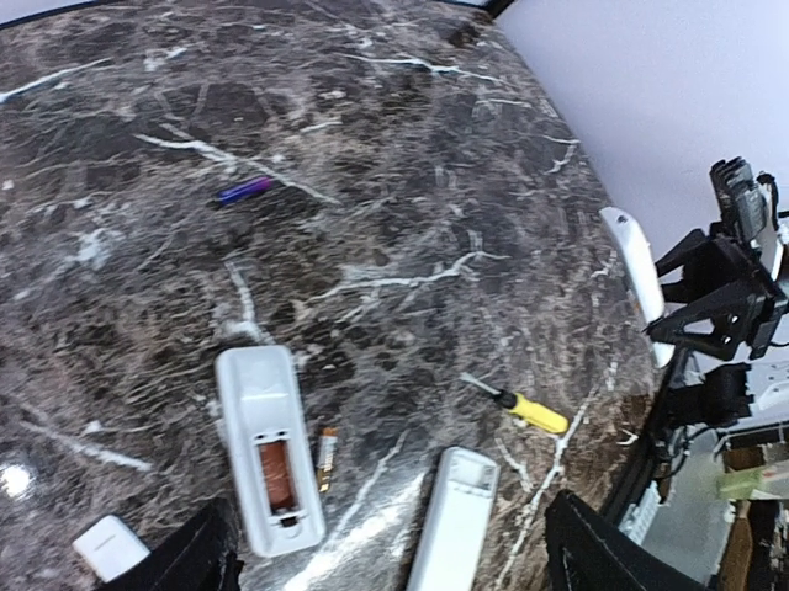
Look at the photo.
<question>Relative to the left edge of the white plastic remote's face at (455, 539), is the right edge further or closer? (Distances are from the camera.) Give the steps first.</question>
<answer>Normal (right, down, forward): (0.51, -0.31, -0.80)
Result: Further</answer>
